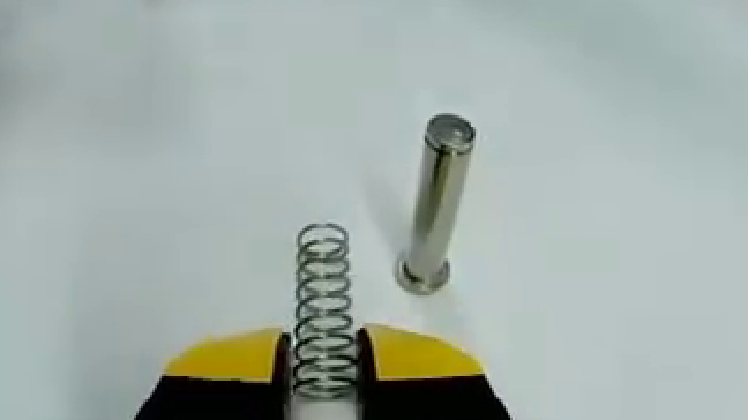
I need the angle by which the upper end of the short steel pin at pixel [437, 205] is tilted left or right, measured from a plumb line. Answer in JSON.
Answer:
{"direction": "none", "degrees": 0}
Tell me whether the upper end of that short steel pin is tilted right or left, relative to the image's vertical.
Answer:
Right.
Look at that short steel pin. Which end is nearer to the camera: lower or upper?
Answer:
Upper.
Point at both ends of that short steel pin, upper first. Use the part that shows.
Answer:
[455, 115] and [416, 294]
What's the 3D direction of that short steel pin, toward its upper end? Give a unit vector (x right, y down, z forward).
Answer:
x=0.05, y=-0.65, z=-0.76
